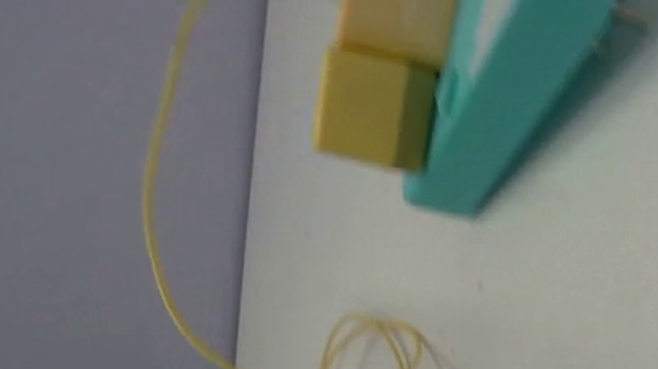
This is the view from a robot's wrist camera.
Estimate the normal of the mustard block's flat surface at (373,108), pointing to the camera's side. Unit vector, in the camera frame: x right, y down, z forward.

x=-0.05, y=0.07, z=-1.00

